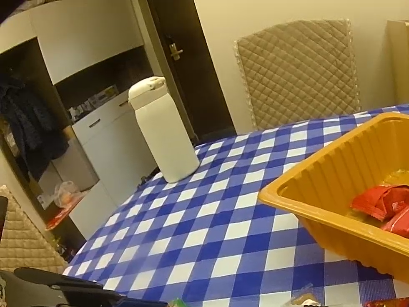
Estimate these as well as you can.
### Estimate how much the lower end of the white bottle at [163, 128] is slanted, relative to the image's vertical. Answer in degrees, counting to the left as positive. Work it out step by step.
Ends: lower [186, 176]; upper [141, 80]
Result: -25

